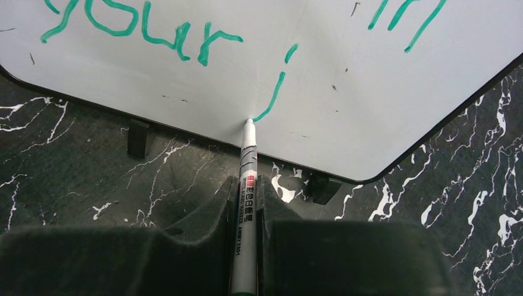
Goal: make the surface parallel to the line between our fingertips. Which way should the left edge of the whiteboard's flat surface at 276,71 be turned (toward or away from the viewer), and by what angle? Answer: Turn it 2° toward the viewer.
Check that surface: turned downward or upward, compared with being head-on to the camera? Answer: Downward.
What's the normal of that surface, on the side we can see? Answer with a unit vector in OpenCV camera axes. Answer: [-0.02, 0.72, -0.69]
